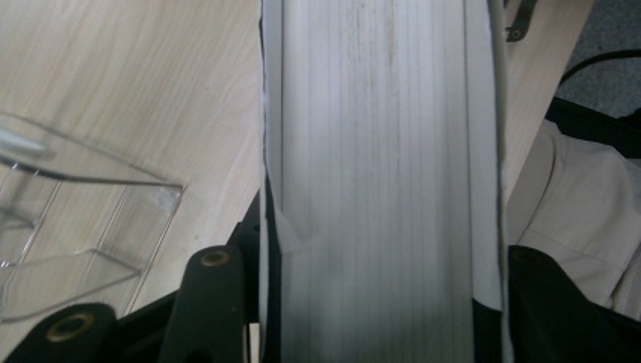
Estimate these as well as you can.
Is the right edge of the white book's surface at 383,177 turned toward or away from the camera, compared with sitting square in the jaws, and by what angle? Toward by 3 degrees
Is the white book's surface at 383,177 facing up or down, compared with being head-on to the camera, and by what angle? Up by 1 degree
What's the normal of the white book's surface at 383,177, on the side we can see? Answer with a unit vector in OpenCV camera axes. x=-0.05, y=0.00, z=-1.00
